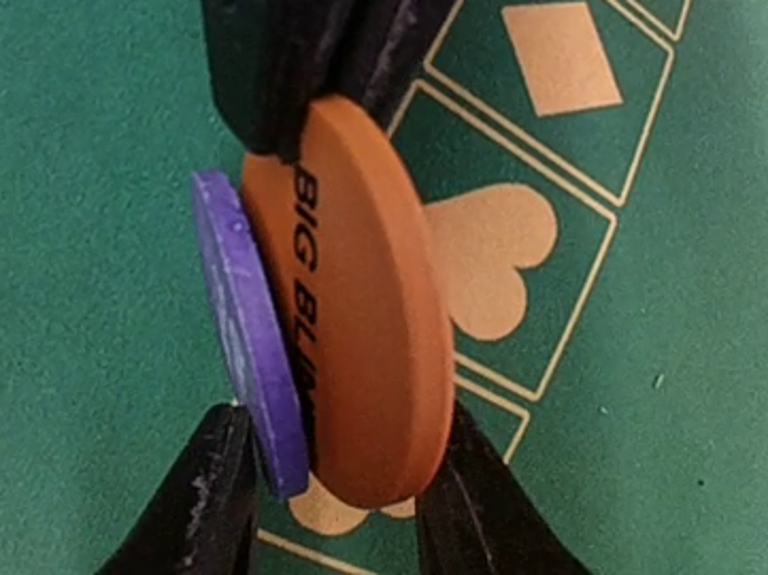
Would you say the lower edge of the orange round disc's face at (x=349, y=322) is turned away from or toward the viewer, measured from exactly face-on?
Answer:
Away.
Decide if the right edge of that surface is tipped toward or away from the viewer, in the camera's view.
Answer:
Toward.
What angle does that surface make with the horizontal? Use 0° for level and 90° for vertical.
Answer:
83°.
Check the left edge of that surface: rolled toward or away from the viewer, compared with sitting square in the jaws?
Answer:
Away.
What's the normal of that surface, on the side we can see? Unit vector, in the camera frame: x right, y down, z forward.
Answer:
x=-0.85, y=0.21, z=-0.48
